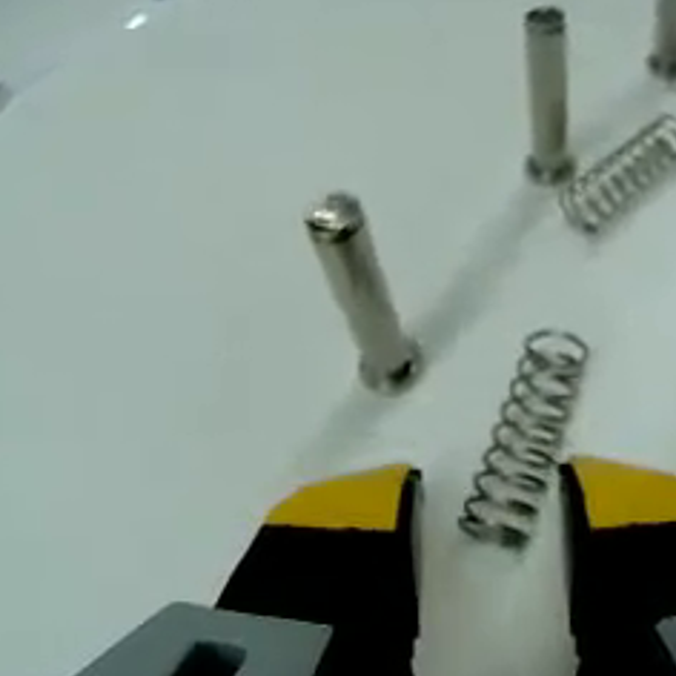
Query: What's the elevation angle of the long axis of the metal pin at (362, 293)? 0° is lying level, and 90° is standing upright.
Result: 90 degrees
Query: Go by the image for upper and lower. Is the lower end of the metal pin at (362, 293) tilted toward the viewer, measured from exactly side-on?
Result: no
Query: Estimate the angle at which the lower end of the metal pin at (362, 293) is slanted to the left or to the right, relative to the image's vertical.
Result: to the right by 21 degrees
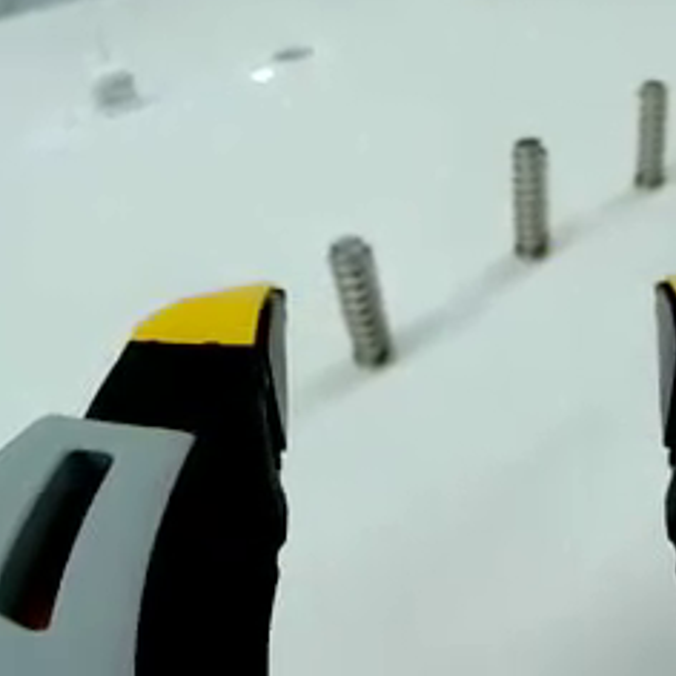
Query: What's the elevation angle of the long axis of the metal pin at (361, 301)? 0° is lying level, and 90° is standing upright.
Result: 90 degrees
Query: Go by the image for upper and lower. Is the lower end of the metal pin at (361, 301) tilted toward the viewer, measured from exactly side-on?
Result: no
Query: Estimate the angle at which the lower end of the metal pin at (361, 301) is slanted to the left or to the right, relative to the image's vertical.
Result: to the right by 14 degrees
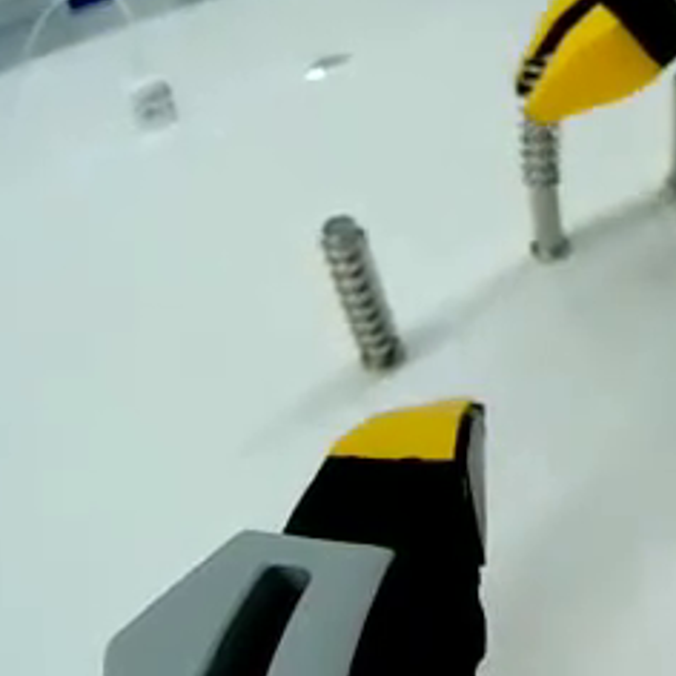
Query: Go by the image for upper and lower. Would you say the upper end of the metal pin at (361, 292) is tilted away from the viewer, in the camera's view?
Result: no
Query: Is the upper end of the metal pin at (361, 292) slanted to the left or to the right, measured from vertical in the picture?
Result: to the left
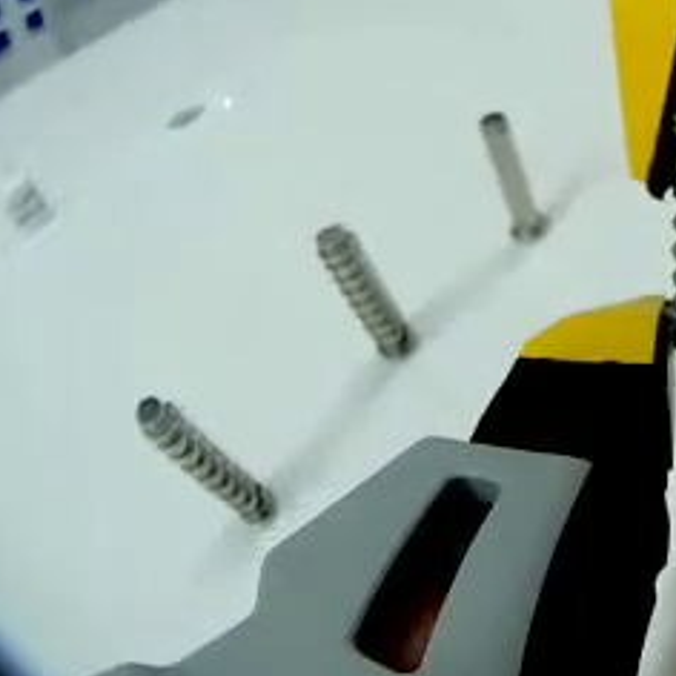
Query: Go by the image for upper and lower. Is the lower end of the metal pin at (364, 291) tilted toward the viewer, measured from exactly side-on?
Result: no
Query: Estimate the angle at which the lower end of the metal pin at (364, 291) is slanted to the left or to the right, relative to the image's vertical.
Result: to the right by 31 degrees
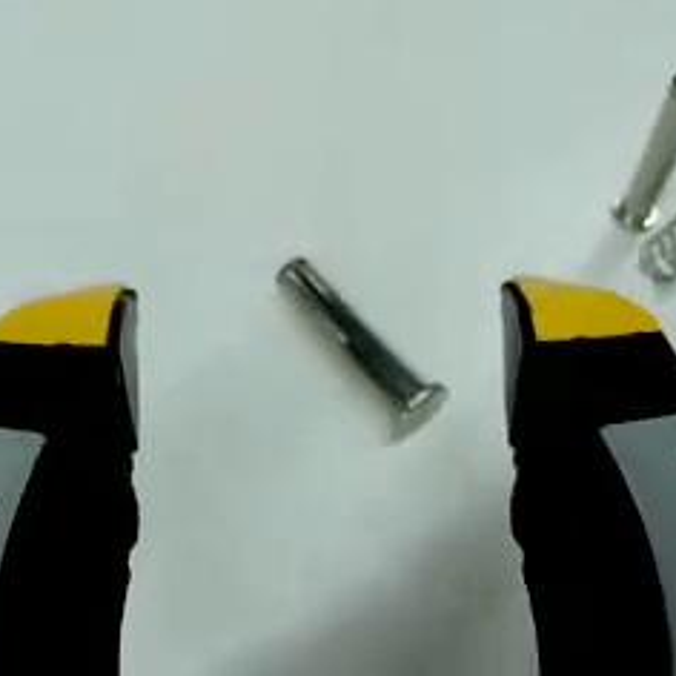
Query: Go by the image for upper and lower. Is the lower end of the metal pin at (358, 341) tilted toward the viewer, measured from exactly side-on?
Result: yes
